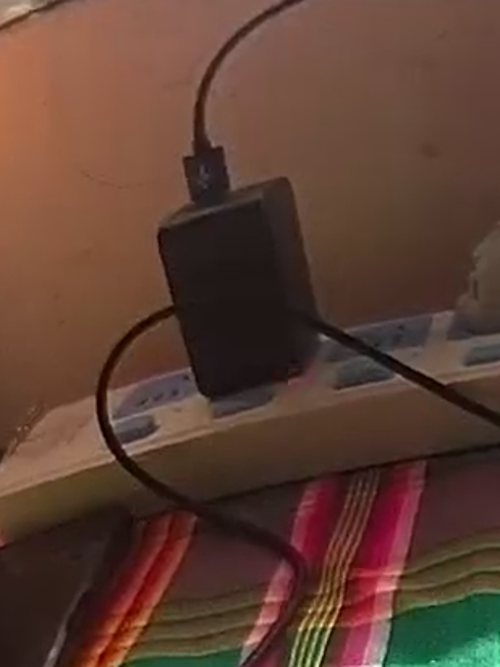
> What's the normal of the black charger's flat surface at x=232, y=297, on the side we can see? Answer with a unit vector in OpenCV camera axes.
[-0.07, 0.29, -0.95]
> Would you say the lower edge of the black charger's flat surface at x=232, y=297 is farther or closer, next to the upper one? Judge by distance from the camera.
Farther
